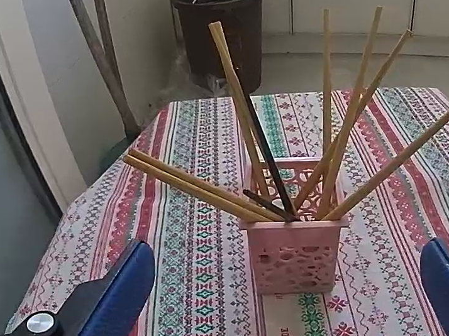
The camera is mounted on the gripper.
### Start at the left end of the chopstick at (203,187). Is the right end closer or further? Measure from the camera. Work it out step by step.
Ends: right (280,221); left (128,150)
Axis, left to right (right, down, forward): [0.60, 0.33, 0.73]
Result: Further.

